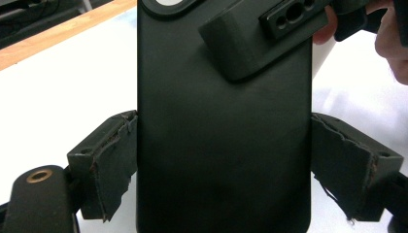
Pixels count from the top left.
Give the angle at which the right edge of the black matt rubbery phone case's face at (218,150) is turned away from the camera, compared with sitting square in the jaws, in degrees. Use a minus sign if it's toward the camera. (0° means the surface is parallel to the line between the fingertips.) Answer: 2
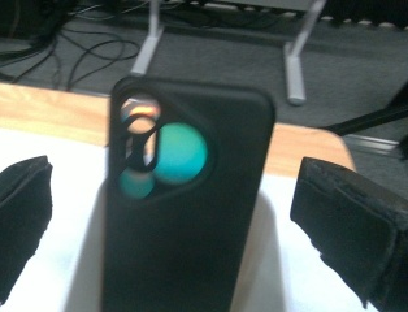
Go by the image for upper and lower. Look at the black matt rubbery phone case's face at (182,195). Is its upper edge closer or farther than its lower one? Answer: closer
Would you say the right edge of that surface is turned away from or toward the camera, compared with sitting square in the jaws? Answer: toward
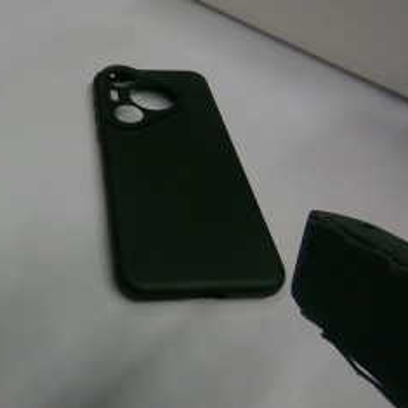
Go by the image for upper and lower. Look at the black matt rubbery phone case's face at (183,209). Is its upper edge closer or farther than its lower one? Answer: farther
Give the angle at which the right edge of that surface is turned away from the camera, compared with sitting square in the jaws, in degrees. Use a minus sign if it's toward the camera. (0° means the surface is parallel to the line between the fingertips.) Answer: 2
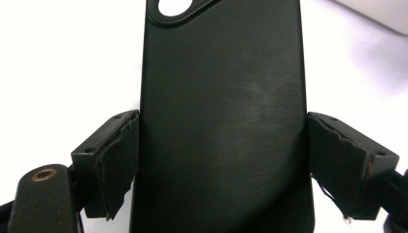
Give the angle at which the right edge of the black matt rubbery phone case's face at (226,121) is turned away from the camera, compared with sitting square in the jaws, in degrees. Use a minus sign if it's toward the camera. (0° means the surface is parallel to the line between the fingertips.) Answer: -1
